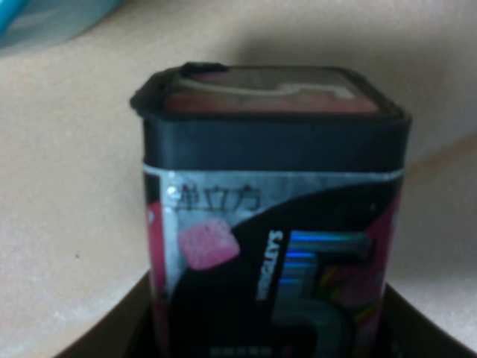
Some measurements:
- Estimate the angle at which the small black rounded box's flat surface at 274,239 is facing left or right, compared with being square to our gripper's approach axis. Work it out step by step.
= Normal (right, down, forward): (0.02, 0.39, -0.92)
Fingers: (0.00, -0.39, 0.92)
Result: Right by 1 deg.
